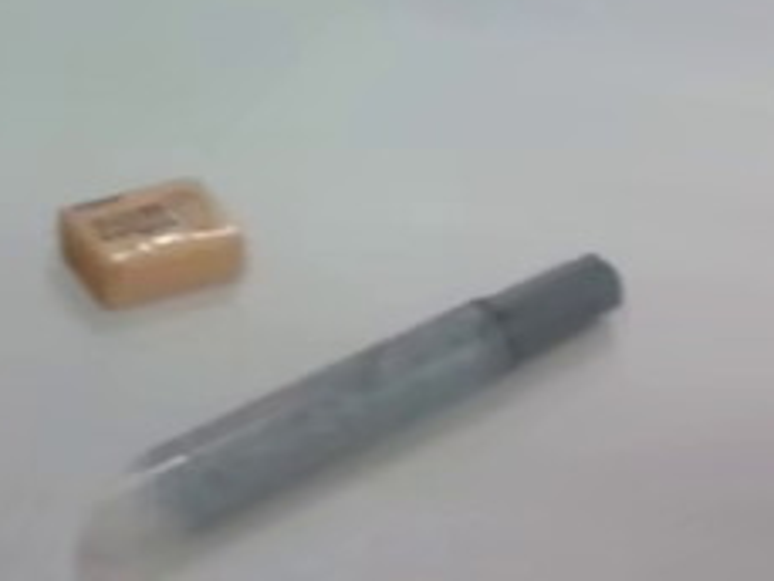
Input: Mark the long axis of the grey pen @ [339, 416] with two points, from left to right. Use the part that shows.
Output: [68, 551] and [619, 276]
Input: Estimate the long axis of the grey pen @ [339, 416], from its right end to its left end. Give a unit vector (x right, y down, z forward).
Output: [-0.74, 0.38, -0.56]
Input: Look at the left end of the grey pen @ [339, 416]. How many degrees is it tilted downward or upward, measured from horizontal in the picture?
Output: Downward by 26°
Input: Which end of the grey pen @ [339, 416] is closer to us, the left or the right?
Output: The left end
